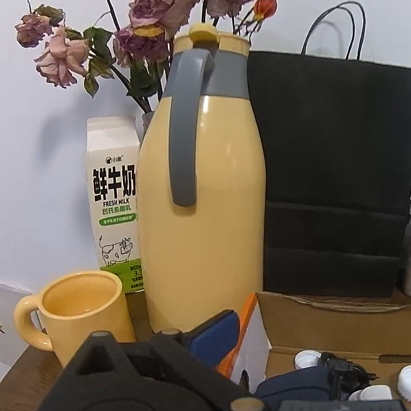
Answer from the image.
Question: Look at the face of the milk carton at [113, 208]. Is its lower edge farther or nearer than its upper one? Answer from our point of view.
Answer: Farther.

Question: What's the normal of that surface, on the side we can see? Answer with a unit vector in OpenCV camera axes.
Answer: x=0.34, y=0.22, z=-0.91

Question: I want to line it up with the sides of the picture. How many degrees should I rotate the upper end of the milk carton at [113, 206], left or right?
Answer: Turn it 5° right.

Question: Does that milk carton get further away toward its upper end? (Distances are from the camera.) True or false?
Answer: False.

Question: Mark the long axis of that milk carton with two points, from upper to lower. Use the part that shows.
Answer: [111, 116] and [126, 294]

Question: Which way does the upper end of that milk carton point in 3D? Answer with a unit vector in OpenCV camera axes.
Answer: x=-0.03, y=-0.97, z=-0.22

